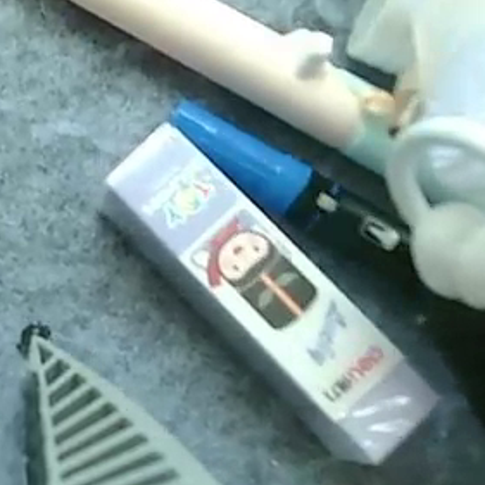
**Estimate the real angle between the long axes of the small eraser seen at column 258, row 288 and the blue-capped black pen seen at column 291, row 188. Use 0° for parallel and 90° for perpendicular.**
12°

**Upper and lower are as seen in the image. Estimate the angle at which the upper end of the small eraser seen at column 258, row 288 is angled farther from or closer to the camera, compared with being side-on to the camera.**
6° closer

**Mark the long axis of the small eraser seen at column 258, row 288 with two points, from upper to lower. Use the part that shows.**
column 128, row 154 and column 407, row 442

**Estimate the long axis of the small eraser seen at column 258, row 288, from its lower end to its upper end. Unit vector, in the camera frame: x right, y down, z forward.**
x=-0.67, y=-0.74, z=-0.05

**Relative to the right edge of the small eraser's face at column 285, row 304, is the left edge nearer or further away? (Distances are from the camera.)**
Nearer

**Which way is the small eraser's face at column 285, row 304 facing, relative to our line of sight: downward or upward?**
Up

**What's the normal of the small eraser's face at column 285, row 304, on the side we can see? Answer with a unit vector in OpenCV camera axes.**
x=0.30, y=-0.20, z=-0.93

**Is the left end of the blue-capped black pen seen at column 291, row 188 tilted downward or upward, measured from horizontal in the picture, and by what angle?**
33° up

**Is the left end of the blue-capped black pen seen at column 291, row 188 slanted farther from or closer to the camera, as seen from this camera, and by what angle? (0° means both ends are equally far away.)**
8° closer

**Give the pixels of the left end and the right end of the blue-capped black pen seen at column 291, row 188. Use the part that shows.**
column 173, row 111 and column 422, row 274

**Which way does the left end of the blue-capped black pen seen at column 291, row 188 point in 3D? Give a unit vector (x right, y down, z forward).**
x=-0.80, y=-0.59, z=-0.12

